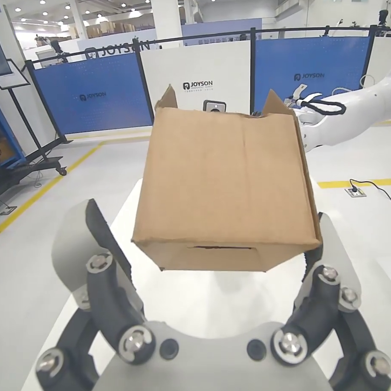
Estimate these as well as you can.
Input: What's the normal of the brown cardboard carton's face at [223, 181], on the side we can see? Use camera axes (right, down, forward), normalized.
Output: [-0.02, -0.37, -0.93]
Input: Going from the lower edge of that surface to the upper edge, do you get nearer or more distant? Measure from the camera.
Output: more distant
